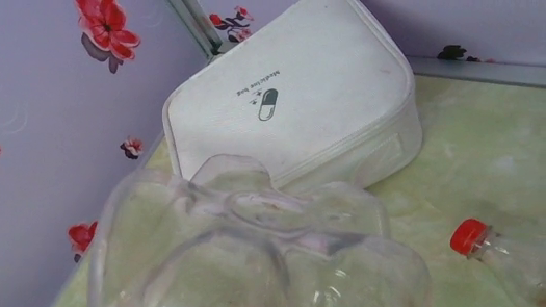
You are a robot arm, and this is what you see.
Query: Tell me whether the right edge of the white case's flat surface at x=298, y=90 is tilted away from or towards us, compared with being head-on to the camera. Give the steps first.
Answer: Normal (right, down, forward): [-0.41, -0.54, -0.74]
Result: Towards.
